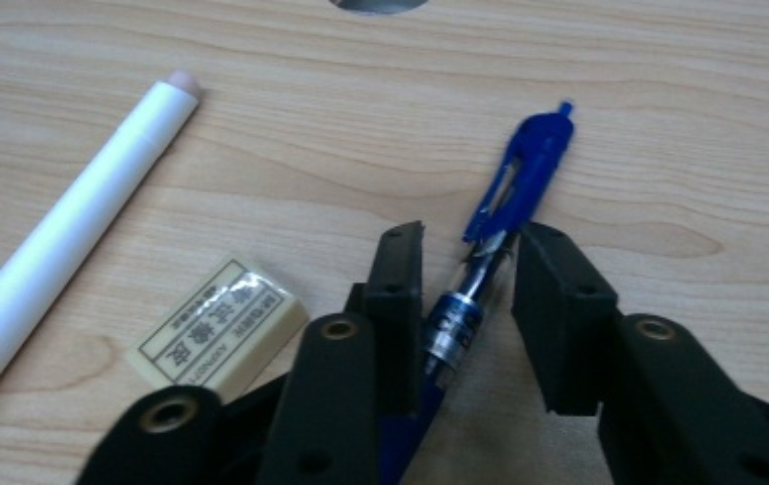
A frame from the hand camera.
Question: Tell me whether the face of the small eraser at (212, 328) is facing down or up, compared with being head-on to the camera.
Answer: Up.

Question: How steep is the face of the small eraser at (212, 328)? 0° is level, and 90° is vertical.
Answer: 3°.

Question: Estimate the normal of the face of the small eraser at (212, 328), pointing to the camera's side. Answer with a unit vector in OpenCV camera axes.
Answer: (-0.05, -0.47, -0.88)

